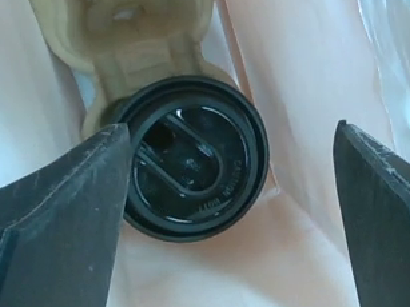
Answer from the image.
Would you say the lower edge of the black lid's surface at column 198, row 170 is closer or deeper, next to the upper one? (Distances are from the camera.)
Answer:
Deeper.
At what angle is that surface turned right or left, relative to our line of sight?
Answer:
Right by 9 degrees.
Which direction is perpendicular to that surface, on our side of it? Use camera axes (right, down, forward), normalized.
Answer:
[0.16, 0.19, -0.97]
